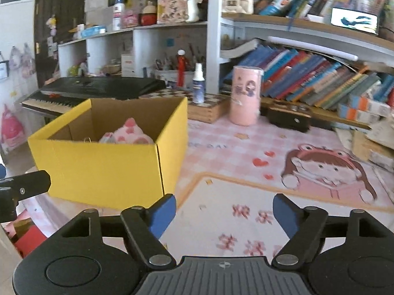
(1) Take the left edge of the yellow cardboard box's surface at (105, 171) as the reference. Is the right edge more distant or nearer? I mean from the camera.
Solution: Nearer.
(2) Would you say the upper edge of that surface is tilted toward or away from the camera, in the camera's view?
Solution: Toward.
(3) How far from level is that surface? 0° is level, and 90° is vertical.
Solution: 90°.
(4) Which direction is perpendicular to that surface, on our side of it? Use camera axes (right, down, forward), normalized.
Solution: x=-0.14, y=0.49, z=-0.86
